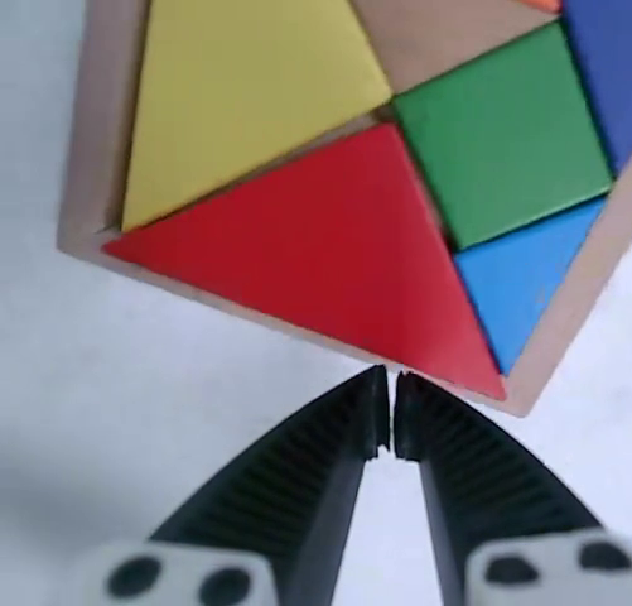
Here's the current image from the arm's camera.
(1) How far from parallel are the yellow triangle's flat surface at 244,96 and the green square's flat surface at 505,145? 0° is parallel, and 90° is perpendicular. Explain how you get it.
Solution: Normal (right, down, forward): x=-0.24, y=0.41, z=-0.88
Other normal: x=-0.19, y=0.40, z=-0.90
Result: 3°
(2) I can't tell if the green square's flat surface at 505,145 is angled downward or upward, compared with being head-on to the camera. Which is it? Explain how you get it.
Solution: Normal (right, down, forward): x=-0.19, y=0.40, z=-0.90
Result: Down
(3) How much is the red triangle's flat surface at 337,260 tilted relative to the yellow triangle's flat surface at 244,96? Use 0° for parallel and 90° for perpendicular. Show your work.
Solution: Normal (right, down, forward): x=-0.22, y=0.41, z=-0.88
Other normal: x=-0.24, y=0.41, z=-0.88
Result: 1°
